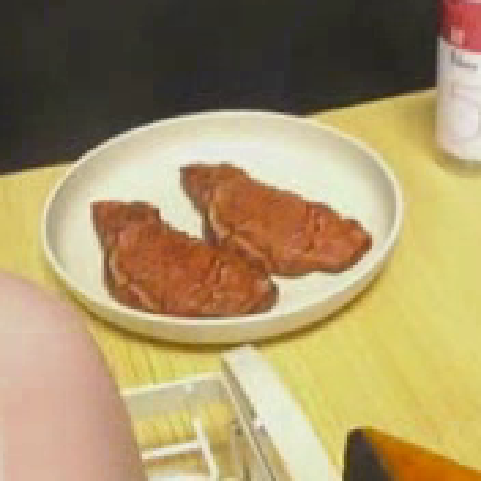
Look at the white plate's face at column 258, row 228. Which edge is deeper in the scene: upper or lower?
the upper edge

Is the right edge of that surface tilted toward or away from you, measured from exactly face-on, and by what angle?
8° toward me

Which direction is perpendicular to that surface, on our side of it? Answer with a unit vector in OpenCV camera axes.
x=-0.11, y=-0.75, z=-0.66

